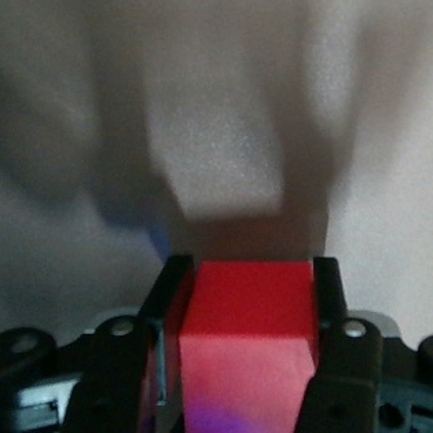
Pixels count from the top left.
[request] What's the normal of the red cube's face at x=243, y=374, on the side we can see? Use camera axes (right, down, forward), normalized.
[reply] (-0.13, 0.43, -0.89)
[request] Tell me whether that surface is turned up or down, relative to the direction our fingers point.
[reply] Down
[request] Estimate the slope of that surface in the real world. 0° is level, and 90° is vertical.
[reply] 11°
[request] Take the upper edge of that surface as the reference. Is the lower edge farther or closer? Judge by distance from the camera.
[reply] Farther
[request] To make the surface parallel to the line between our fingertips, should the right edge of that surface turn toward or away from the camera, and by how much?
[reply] Turn it 1° away from the camera
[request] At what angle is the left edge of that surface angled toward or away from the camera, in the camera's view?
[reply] 6° away
